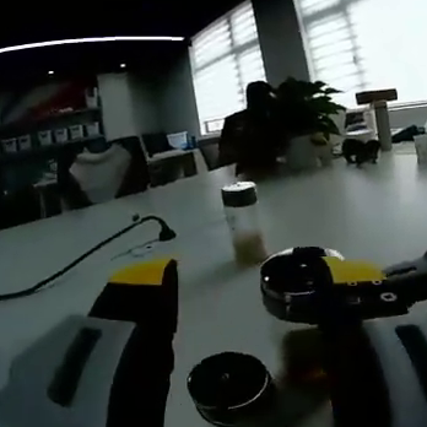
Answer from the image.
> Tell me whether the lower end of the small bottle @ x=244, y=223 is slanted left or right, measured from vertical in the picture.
Right.
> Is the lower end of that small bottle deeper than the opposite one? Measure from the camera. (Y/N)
Y
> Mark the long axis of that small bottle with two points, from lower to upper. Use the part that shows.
x=251, y=264 and x=237, y=182
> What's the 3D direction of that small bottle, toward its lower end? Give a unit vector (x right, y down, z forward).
x=0.18, y=0.92, z=0.34
